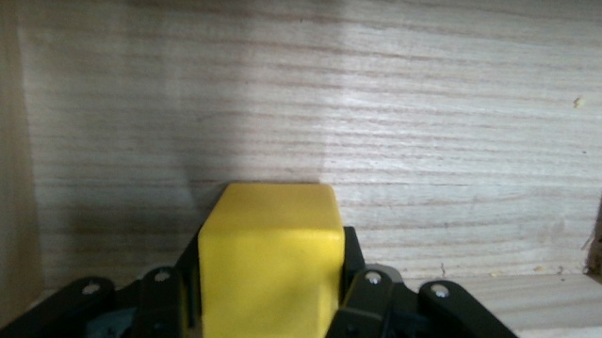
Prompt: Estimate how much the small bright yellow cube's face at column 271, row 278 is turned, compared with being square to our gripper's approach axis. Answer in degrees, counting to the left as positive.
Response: -3

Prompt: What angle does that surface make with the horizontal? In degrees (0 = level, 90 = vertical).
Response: 7 degrees

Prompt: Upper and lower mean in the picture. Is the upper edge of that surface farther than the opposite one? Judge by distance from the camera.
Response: nope

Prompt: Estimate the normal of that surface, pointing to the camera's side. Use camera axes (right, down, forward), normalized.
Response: x=0.05, y=0.26, z=-0.96

